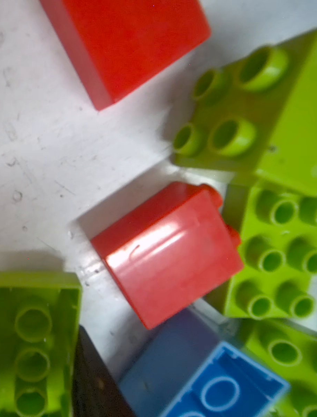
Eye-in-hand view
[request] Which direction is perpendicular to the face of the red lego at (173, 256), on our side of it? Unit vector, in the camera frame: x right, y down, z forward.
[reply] [0.49, 0.23, -0.84]
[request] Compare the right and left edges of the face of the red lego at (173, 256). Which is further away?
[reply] Right
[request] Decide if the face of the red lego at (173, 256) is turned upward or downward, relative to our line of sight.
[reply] Down
